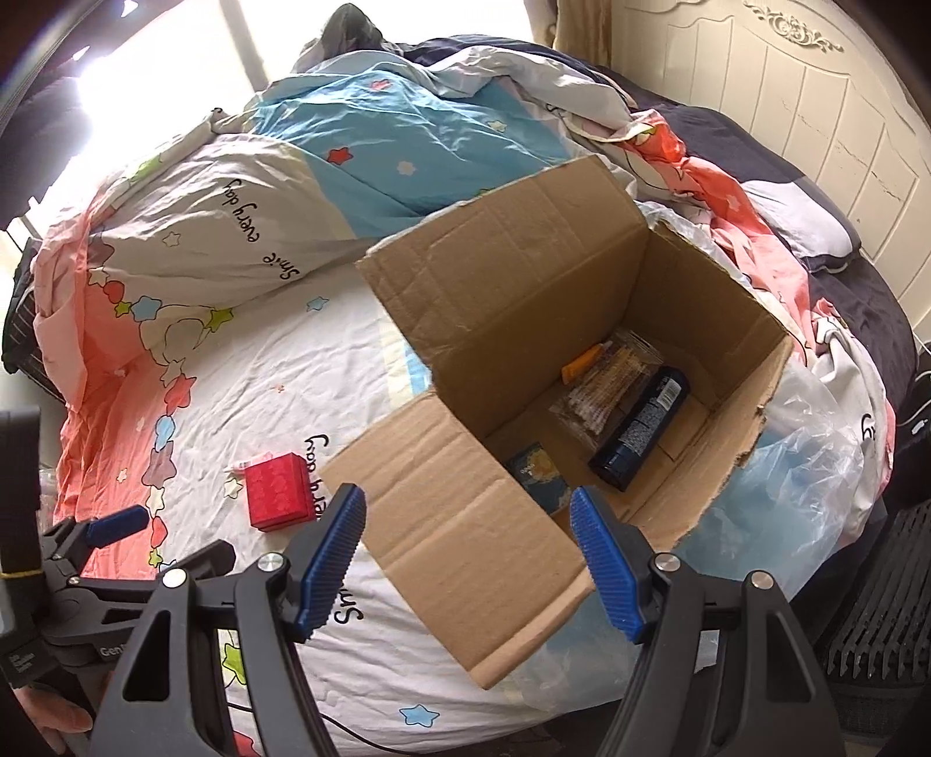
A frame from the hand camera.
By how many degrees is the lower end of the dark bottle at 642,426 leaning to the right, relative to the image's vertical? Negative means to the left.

-34

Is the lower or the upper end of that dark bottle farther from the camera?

the upper end

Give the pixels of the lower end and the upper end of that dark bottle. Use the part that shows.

603,480 and 678,369

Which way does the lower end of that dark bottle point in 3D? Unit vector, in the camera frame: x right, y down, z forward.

(-0.67, 0.71, -0.20)

